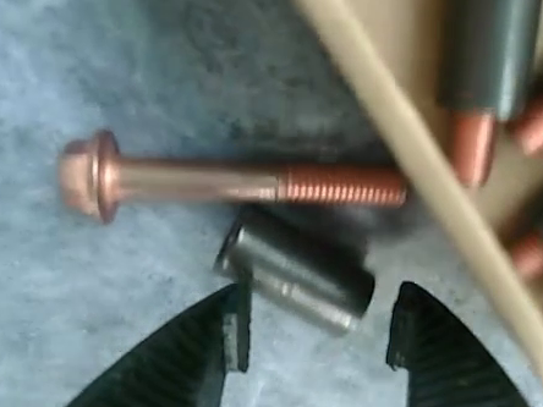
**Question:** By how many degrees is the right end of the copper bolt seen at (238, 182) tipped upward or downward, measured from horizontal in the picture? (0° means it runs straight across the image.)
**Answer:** Down by 2 degrees.

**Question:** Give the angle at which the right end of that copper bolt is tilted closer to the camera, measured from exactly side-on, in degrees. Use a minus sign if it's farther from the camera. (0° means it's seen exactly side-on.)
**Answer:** 4

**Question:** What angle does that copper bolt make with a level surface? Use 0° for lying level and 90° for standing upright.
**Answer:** 1 degree.

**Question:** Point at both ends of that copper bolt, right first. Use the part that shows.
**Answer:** (407, 187) and (58, 177)

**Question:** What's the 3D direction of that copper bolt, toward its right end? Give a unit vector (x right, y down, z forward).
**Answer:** (1.00, 0.03, 0.00)

